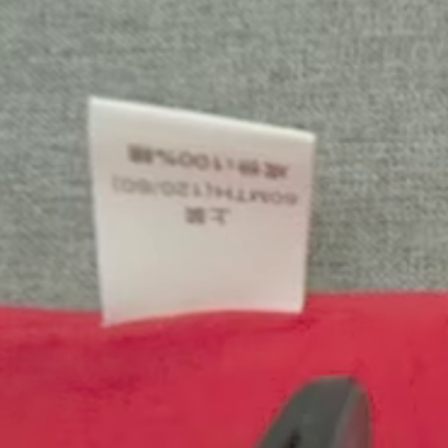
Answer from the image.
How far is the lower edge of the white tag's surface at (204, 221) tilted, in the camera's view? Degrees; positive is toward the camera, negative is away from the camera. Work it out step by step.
Normal (right, down, forward): x=0.01, y=0.66, z=-0.75
Result: -41
